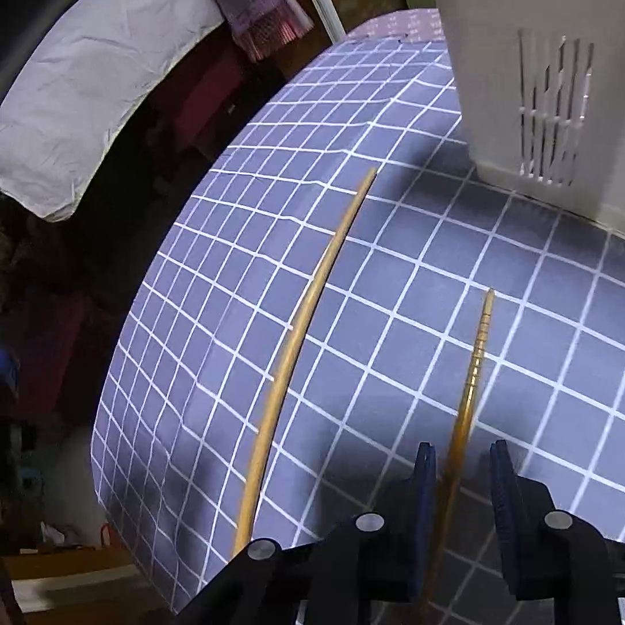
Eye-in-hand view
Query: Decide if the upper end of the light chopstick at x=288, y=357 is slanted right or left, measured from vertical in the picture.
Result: right
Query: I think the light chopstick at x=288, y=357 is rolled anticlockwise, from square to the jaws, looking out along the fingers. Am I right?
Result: no
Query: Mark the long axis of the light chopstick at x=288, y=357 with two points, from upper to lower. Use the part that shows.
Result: x=374, y=169 and x=239, y=557
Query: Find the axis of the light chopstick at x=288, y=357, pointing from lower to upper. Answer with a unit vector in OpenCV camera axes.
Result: (0.36, -0.92, 0.15)
